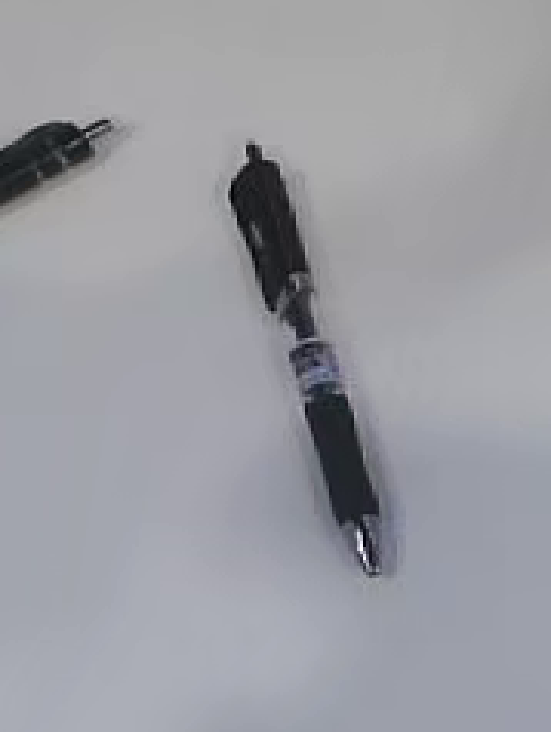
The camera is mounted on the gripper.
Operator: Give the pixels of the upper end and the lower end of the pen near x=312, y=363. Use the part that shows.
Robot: x=243, y=147 and x=378, y=575
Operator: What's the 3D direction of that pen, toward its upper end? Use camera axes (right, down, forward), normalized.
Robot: x=-0.23, y=-0.83, z=0.51
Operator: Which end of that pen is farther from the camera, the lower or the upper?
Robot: the upper end
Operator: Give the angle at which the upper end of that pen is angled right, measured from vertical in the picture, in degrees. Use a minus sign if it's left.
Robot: -17
